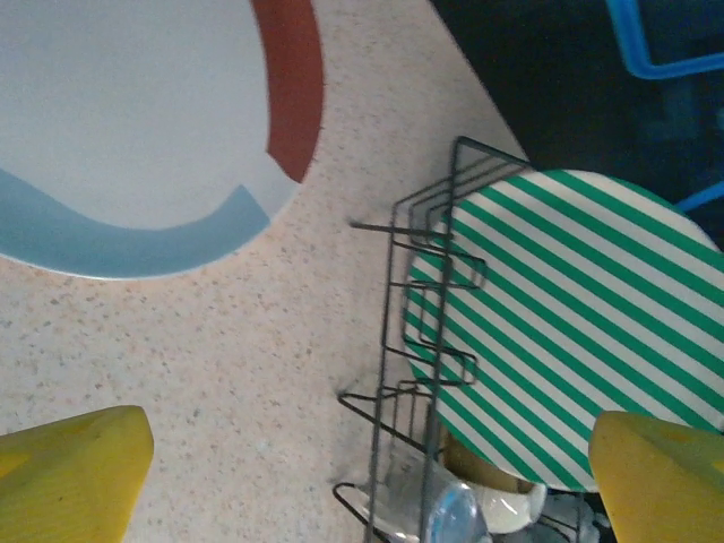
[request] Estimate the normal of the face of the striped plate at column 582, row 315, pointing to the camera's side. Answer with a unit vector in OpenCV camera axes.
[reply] [-0.55, 0.01, -0.83]
